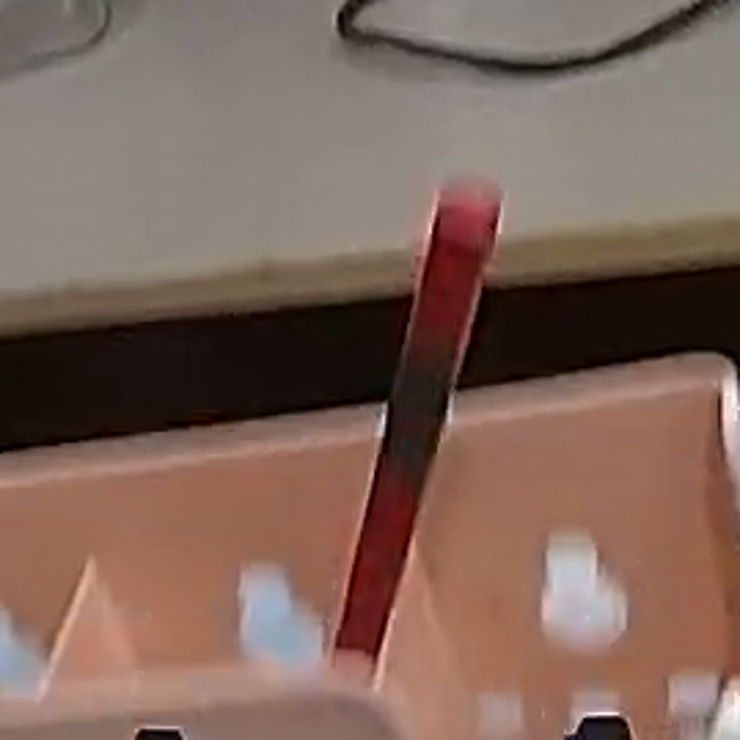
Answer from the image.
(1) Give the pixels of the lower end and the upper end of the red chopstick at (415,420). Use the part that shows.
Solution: (353,658) and (476,181)
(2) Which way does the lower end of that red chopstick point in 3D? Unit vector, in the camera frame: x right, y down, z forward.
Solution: (-0.18, 0.77, 0.62)
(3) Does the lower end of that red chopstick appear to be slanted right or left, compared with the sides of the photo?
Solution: Left
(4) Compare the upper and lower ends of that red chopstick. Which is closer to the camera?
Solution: Upper
